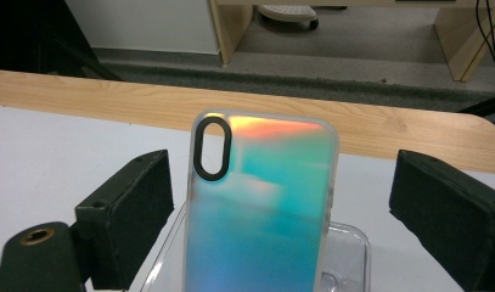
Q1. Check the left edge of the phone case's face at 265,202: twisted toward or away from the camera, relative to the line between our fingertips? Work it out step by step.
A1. Normal (right, down, forward): (-0.22, 0.06, -0.97)
Line between the fingertips: (1.00, 0.01, -0.03)
Result: Away

